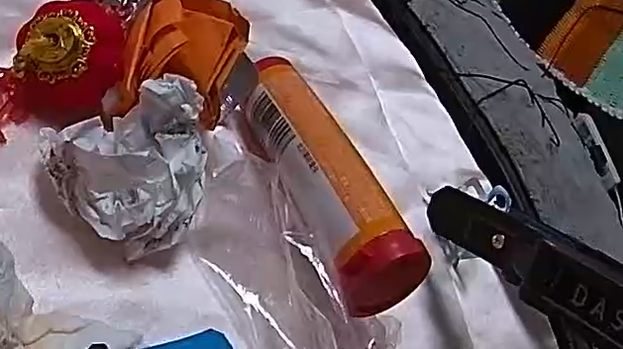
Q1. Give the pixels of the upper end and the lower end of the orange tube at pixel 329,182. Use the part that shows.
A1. 251,66 and 397,303

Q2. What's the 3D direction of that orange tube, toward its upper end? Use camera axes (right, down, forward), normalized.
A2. [-0.44, -0.68, 0.59]

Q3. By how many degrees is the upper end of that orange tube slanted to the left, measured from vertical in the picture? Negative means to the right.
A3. 31

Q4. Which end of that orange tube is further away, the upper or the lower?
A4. Upper.

